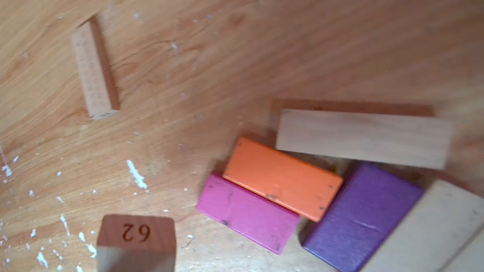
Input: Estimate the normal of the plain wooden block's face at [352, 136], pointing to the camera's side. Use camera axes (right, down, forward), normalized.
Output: x=-0.02, y=0.00, z=-1.00
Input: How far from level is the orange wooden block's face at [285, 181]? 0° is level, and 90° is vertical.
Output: 0 deg
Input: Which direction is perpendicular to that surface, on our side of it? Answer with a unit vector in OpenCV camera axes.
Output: x=-0.04, y=0.03, z=-1.00
